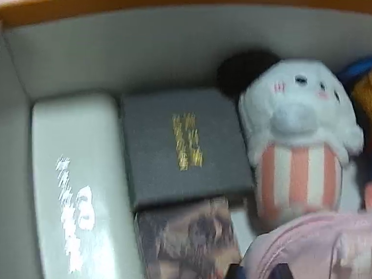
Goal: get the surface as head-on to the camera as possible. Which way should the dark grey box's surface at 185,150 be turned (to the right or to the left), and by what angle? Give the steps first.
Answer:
Normal (right, down, forward): [0.09, -0.43, -0.90]
Result: Turn it 6° left.
